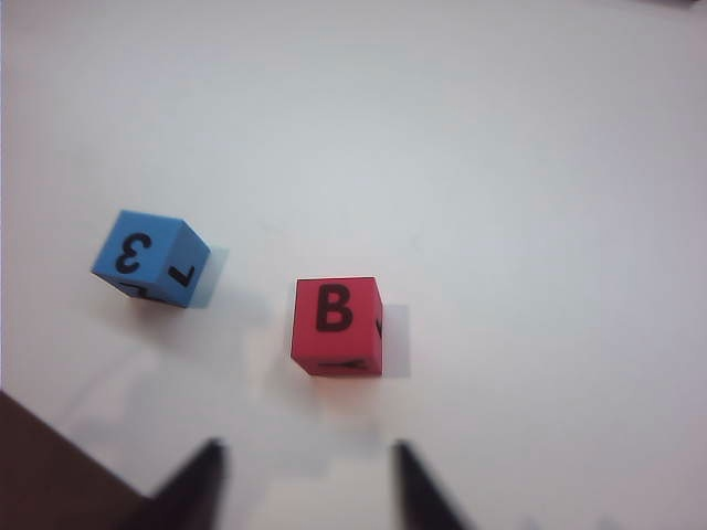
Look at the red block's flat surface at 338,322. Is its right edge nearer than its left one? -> Yes.
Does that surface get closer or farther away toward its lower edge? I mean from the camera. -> Closer.
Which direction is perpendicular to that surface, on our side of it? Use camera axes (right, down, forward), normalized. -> [-0.18, -0.45, -0.88]
